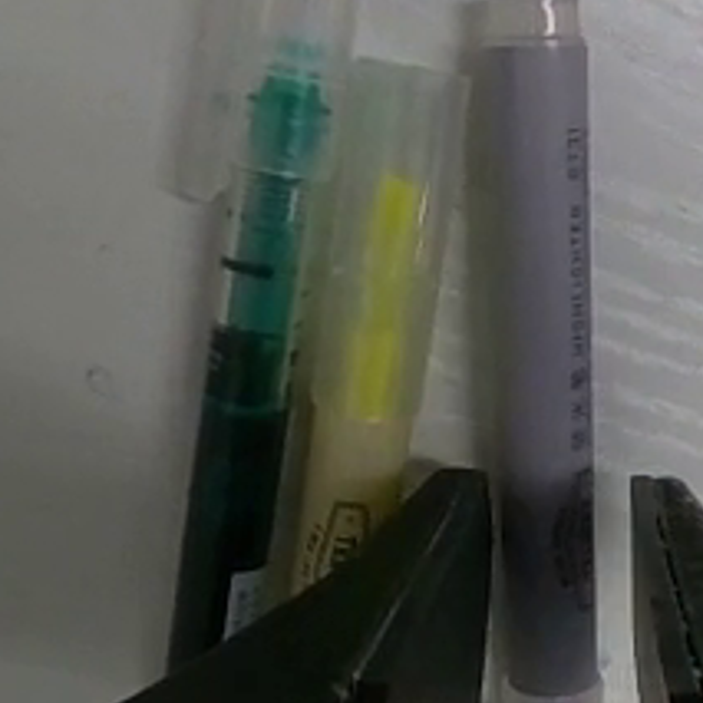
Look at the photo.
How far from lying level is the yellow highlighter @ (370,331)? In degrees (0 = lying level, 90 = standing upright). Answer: 6 deg
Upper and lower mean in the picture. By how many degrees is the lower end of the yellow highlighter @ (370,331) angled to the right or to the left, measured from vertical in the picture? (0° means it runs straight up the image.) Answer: left by 10 deg
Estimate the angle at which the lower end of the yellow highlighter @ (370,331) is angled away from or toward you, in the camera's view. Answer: away by 5 deg
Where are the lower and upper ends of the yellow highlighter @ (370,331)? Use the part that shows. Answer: (325,596) and (416,67)
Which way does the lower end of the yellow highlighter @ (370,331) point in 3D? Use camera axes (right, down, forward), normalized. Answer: [-0.16, 0.98, 0.10]
